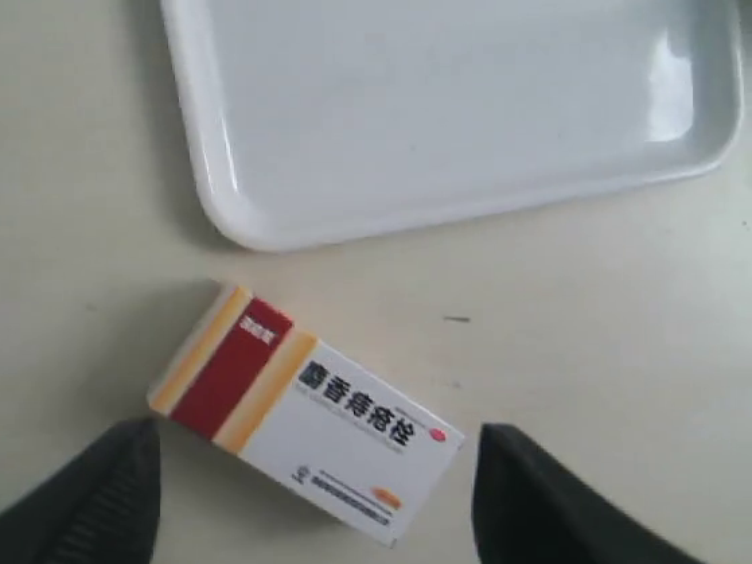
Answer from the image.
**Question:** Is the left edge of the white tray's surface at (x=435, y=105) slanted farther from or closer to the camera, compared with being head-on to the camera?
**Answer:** closer to the camera

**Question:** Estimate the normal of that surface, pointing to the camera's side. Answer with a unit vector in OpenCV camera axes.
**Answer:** (0.28, 0.08, -0.96)

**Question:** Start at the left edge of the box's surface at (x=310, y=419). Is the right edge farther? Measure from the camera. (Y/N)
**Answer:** Y

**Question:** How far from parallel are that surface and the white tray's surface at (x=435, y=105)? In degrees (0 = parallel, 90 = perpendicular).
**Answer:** 2°

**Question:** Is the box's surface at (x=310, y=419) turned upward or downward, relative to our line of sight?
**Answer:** downward

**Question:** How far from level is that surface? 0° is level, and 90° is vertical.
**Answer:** 1°

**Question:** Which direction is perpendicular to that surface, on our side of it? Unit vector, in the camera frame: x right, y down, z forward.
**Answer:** (0.30, 0.10, -0.95)

